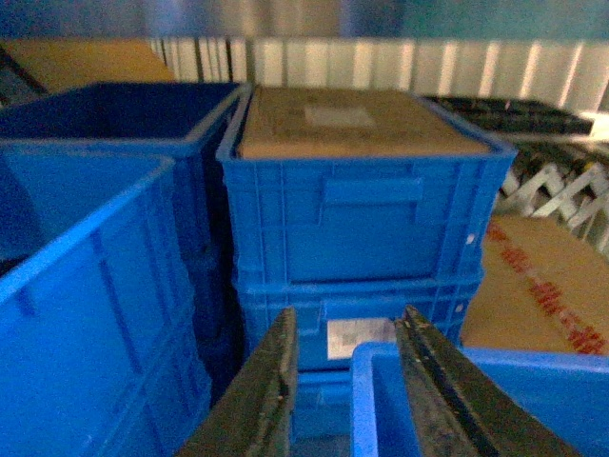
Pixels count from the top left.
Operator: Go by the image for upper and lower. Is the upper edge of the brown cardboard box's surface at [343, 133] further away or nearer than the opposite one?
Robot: Further away.
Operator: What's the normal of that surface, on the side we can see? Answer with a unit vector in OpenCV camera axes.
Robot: (0.04, -0.89, -0.45)
